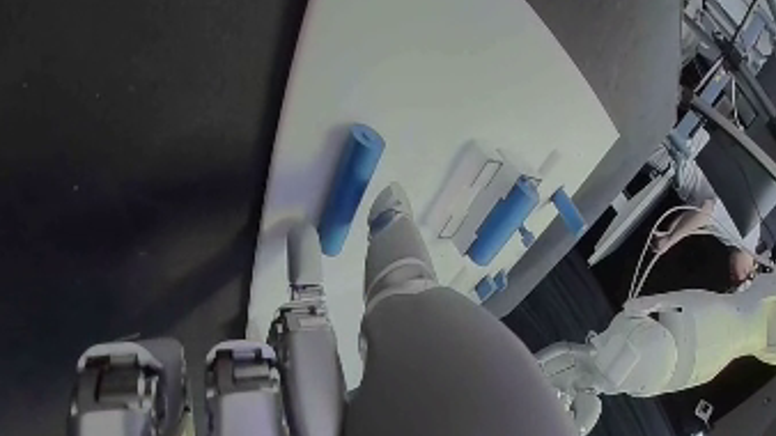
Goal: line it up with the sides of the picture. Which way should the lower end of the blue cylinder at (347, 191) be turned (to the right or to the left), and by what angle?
Turn it 22° right.
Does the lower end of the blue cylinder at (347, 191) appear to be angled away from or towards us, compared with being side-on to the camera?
Away.
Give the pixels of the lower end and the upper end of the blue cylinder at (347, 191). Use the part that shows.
(323, 252) and (373, 129)
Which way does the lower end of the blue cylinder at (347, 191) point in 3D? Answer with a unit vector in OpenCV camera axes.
(-0.45, 0.70, 0.55)
